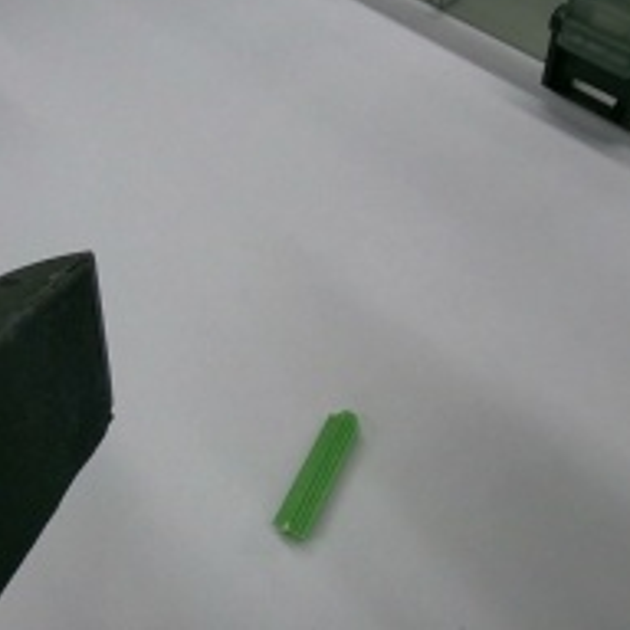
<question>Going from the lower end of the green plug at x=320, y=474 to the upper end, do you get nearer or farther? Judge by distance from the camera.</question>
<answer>farther</answer>
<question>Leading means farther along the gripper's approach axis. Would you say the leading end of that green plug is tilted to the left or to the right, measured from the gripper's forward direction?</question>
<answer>right</answer>
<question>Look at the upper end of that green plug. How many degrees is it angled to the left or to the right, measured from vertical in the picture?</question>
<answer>right by 27 degrees</answer>
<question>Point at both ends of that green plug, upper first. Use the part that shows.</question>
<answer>x=352, y=411 and x=286, y=540</answer>
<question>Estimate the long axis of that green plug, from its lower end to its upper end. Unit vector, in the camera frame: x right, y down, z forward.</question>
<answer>[0.47, -0.81, 0.35]</answer>
